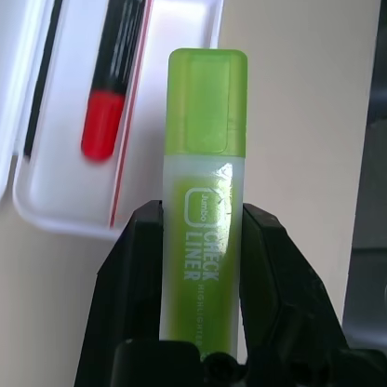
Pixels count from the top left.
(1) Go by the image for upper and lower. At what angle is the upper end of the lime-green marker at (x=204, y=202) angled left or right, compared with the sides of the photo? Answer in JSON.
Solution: {"direction": "right", "degrees": 3}
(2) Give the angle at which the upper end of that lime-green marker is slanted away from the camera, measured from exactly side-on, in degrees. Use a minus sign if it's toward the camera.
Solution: 2
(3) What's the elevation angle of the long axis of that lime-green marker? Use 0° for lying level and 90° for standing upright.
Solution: 5 deg
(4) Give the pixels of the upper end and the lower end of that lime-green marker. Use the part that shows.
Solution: (x=210, y=50) and (x=197, y=355)
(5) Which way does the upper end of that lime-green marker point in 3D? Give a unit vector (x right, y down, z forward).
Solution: [0.04, -1.00, 0.06]
